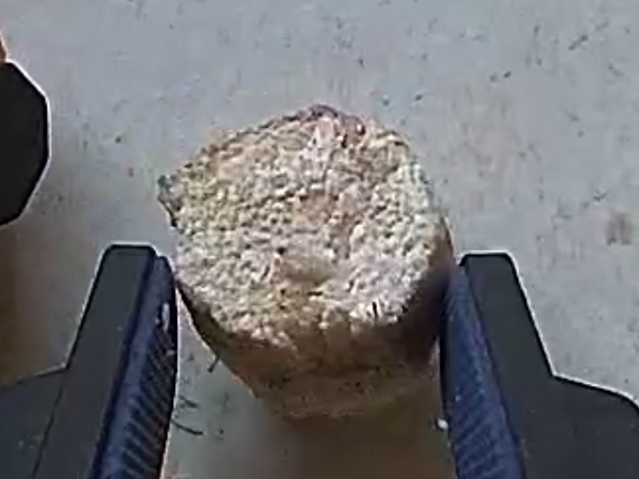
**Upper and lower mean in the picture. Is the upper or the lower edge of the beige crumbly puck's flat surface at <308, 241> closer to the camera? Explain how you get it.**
Normal (right, down, forward): [-0.15, -0.47, -0.87]
Result: The lower edge

